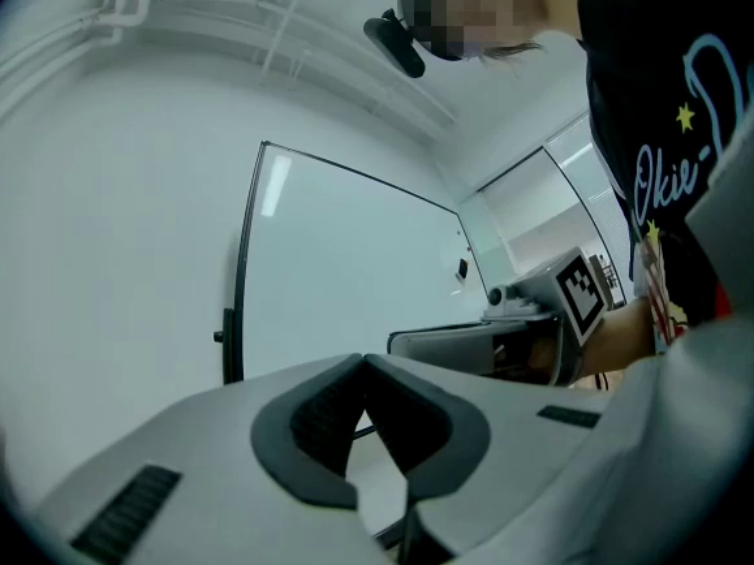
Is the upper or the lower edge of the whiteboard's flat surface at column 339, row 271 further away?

upper

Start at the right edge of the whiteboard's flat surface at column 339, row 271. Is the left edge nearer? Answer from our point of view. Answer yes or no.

yes

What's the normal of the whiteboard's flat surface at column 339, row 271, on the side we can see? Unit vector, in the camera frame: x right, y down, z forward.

x=0.59, y=-0.29, z=-0.76

